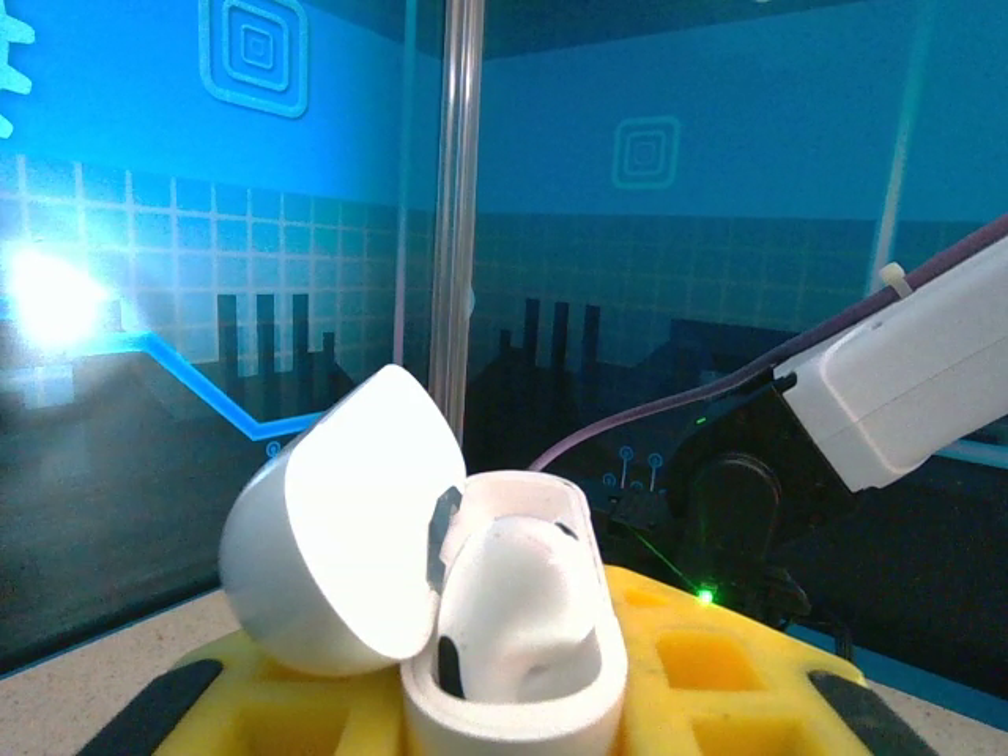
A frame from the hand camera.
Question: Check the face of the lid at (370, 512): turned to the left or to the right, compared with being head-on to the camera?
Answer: To the right

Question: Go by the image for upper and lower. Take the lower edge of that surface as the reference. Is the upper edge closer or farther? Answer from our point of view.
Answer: Farther

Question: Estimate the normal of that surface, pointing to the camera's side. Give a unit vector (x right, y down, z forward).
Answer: x=0.83, y=-0.48, z=-0.29

